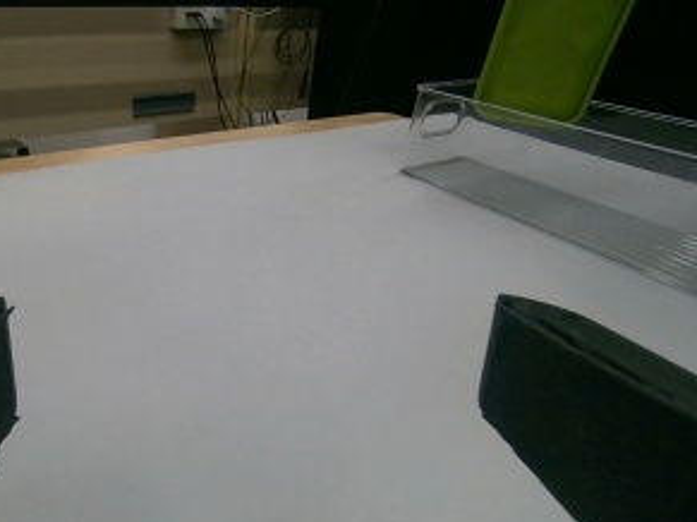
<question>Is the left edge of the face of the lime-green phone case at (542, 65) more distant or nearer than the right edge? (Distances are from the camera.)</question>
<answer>more distant</answer>
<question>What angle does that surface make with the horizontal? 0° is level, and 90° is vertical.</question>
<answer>86°</answer>
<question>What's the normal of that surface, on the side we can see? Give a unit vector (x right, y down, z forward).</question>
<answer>[-0.56, 0.20, -0.80]</answer>
